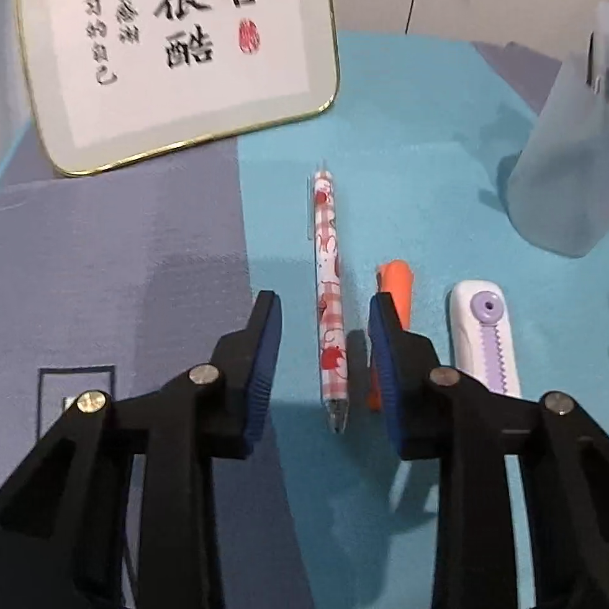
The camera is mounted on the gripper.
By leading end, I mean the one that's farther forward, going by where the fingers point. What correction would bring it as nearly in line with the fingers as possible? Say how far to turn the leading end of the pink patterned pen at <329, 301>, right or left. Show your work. Ends: upper <322, 169>; lower <337, 432>
Axis, lower to upper (right, down, forward): (-0.02, -0.90, 0.44)
Fingers: (0.05, -0.50, 0.86)
Result: Turn it 4 degrees right.
